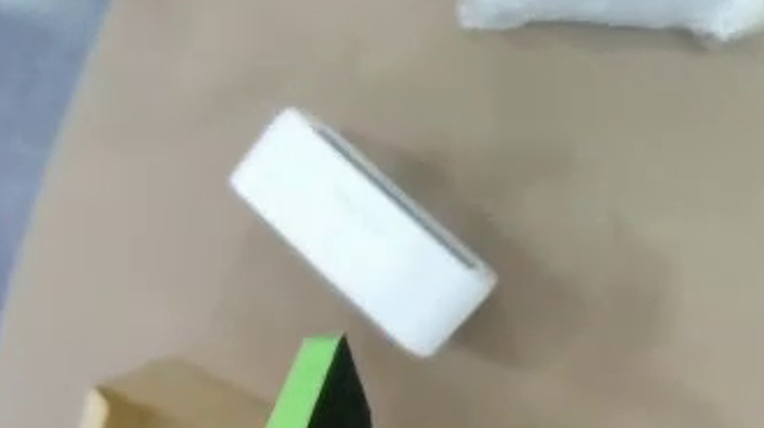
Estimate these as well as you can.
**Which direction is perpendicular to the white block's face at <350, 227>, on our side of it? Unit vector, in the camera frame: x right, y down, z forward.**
x=-0.20, y=-0.04, z=-0.98

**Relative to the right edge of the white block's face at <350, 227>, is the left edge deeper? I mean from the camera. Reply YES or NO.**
YES

